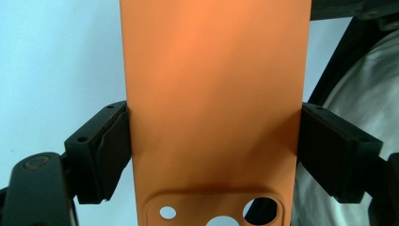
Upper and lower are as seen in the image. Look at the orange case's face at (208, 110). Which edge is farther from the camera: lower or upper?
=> Lower
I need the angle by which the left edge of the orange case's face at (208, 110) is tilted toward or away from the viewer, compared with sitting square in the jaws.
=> 1° toward
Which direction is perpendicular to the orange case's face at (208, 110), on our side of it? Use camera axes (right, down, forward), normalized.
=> [0.01, 0.21, -0.98]
